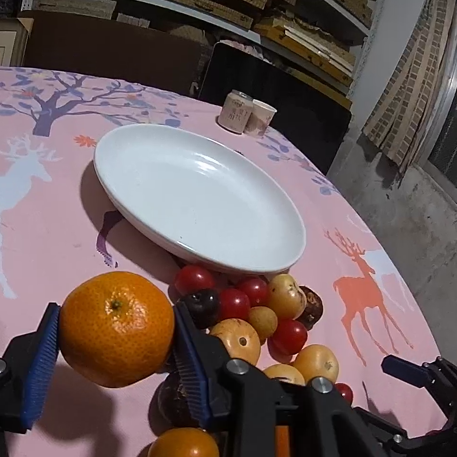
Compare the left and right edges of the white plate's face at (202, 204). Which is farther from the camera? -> Right.
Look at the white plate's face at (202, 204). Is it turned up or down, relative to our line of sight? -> Up.
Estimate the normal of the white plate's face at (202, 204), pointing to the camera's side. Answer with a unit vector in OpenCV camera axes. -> [0.47, -0.71, -0.53]
